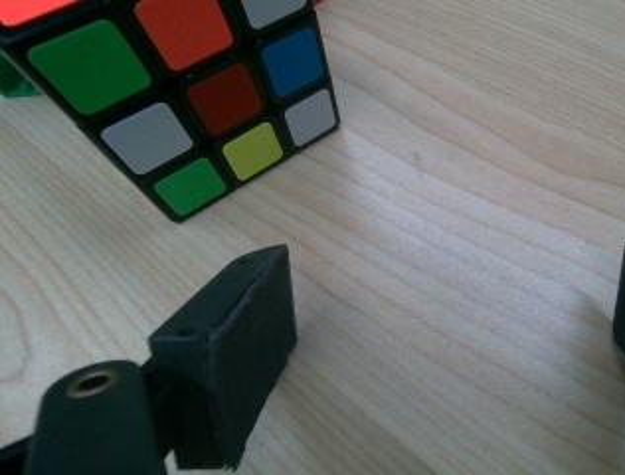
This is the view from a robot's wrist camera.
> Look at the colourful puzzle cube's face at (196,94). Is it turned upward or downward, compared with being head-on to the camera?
Down
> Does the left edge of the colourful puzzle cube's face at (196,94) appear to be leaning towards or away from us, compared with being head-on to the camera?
Towards
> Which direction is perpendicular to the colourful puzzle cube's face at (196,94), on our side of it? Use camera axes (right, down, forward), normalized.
(0.52, 0.58, -0.62)
